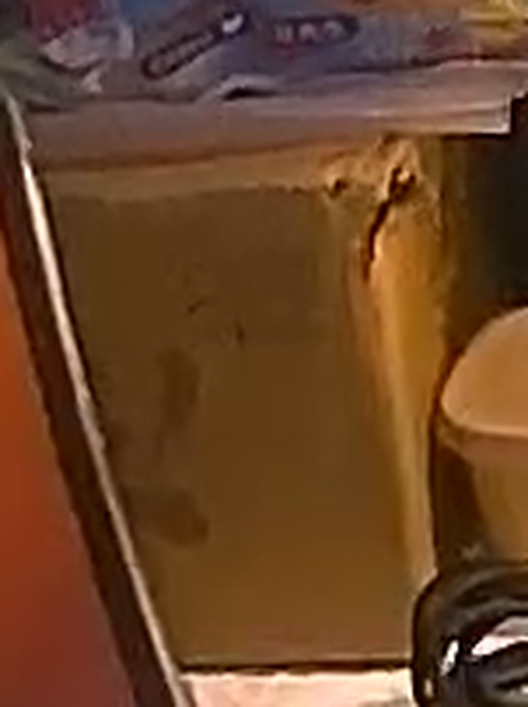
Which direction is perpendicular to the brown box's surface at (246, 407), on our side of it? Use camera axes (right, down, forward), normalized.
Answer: [-0.22, 0.32, -0.92]
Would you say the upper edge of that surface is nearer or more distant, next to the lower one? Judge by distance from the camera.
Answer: nearer
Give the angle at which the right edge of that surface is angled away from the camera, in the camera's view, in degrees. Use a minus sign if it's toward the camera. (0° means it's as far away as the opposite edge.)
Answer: -14
